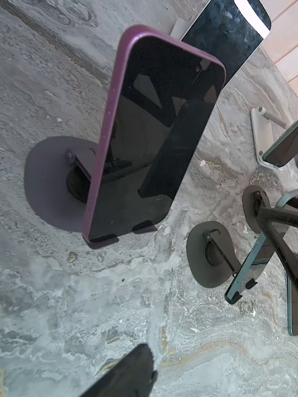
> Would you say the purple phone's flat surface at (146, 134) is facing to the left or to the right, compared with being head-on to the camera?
Right
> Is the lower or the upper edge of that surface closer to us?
The upper edge
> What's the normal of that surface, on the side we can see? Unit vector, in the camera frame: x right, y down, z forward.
[0.52, 0.67, -0.53]
